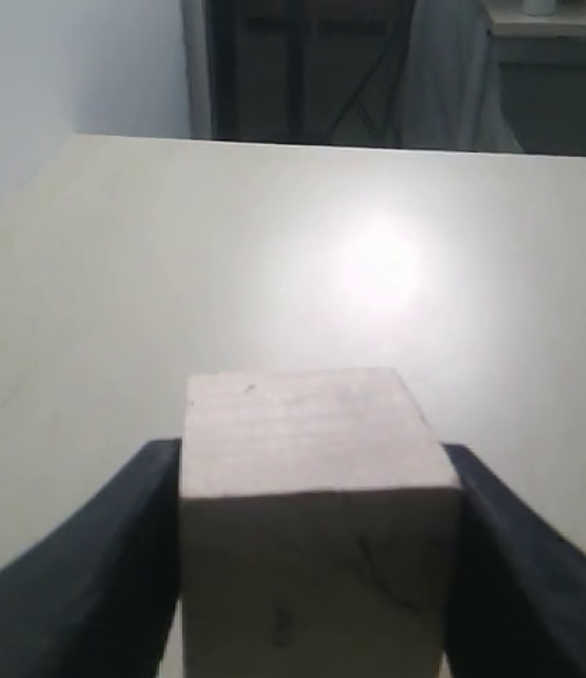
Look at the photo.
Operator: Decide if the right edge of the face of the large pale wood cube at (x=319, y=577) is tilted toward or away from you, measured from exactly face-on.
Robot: away from me
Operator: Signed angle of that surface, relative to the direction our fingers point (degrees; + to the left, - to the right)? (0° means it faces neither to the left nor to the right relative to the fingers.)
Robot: -7
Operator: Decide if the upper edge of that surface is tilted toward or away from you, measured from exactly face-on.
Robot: toward me
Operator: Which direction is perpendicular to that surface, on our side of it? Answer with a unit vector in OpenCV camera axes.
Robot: x=0.10, y=0.39, z=-0.92
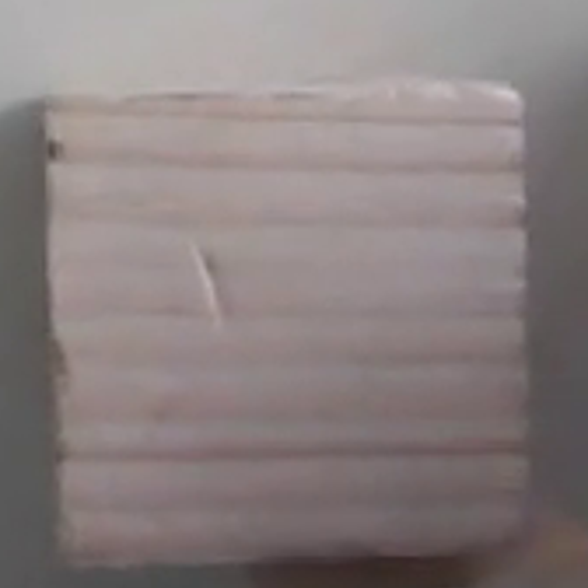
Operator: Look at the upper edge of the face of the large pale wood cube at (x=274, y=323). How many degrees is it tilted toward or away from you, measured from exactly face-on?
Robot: 8° toward me
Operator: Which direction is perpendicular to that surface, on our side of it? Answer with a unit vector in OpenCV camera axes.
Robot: x=0.14, y=0.13, z=-0.98
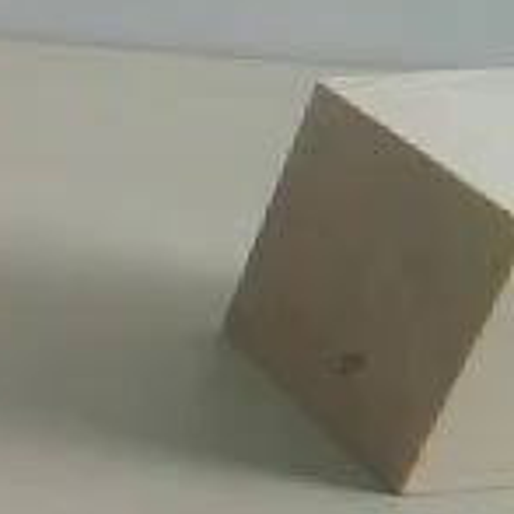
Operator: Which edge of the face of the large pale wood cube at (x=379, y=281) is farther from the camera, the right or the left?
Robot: the left edge
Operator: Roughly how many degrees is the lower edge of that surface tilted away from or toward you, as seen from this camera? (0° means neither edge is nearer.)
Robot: 4° away from me
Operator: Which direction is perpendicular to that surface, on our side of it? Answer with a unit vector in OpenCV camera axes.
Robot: x=-0.78, y=0.05, z=-0.63
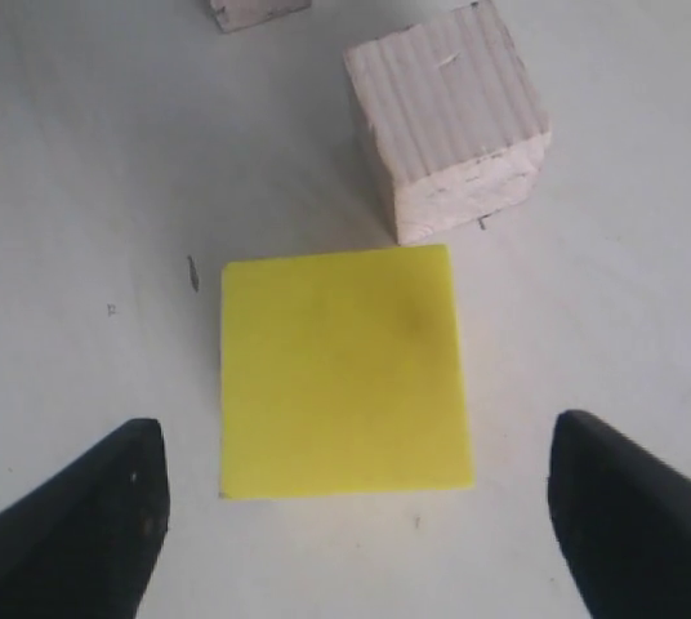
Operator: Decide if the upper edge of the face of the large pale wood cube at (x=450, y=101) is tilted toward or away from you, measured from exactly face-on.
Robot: away from me
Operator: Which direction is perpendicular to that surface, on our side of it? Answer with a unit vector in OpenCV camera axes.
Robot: x=-0.13, y=-0.24, z=-0.96
